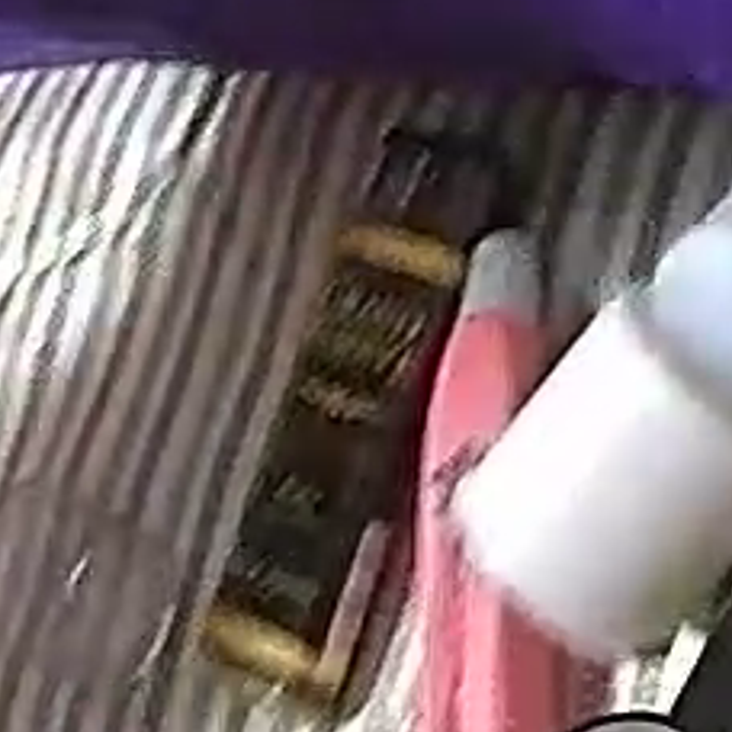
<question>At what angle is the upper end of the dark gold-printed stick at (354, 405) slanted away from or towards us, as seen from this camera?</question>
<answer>7 degrees away.</answer>
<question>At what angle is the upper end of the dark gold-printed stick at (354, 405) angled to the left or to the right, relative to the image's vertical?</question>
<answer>18 degrees right.</answer>
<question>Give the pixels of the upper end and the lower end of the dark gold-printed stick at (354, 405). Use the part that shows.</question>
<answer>(452, 126) and (269, 686)</answer>
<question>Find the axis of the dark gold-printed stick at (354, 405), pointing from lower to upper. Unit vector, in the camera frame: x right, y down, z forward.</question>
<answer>x=0.35, y=-0.93, z=0.14</answer>
